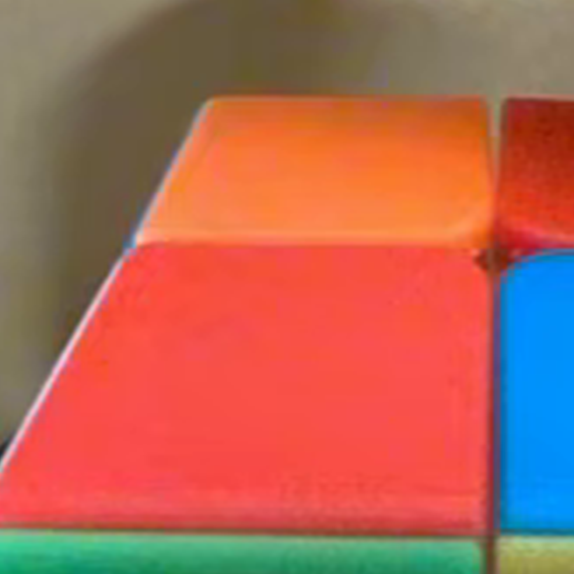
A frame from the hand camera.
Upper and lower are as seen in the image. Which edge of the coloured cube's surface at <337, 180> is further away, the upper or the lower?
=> upper
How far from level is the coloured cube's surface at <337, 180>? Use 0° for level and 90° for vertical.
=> 75°
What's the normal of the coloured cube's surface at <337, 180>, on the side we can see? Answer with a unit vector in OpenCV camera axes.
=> (-0.07, -0.81, -0.58)
